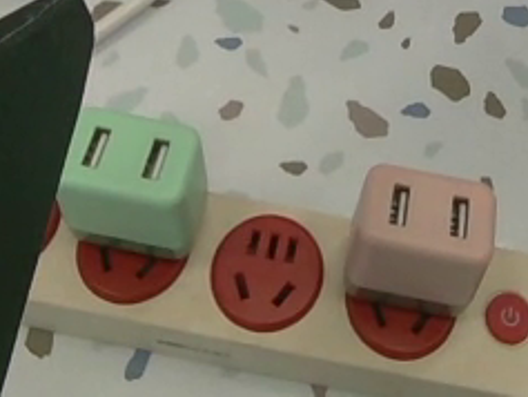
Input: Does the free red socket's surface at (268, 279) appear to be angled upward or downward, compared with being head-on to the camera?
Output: Up
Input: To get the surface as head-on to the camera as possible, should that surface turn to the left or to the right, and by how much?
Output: 0 degrees
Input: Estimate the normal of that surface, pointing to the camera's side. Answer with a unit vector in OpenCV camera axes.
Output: [0.00, -0.36, -0.93]
